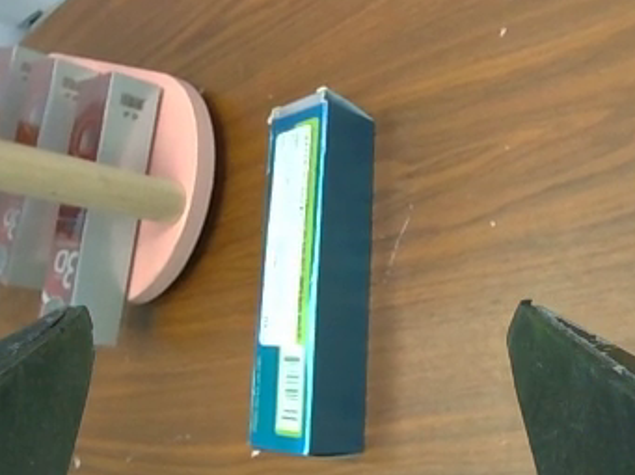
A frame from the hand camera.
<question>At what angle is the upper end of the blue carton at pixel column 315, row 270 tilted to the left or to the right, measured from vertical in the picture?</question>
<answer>5 degrees to the right</answer>
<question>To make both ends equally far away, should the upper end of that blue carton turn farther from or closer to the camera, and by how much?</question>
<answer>turn it 8 degrees closer to the camera</answer>
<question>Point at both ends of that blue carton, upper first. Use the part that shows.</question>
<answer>column 332, row 90 and column 297, row 454</answer>
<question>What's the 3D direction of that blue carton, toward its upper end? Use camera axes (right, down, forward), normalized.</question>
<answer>x=0.09, y=-0.98, z=0.17</answer>
